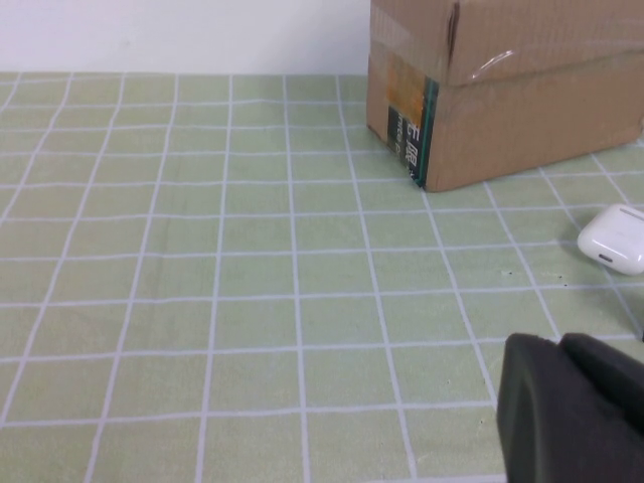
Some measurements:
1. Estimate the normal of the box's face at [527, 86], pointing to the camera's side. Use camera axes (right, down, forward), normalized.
[0.38, 0.62, -0.69]
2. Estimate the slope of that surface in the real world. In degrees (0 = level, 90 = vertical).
89 degrees.
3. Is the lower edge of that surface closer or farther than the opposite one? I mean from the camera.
Farther.
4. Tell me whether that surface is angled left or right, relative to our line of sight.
Right.
